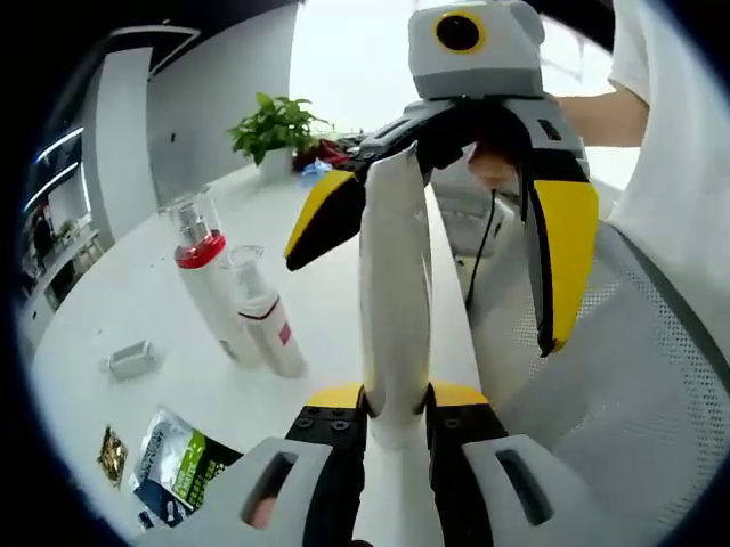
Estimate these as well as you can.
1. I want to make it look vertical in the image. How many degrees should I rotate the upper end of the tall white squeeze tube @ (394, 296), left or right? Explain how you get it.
Ends: upper (388, 144); lower (399, 448)
Result: turn it right by 2 degrees
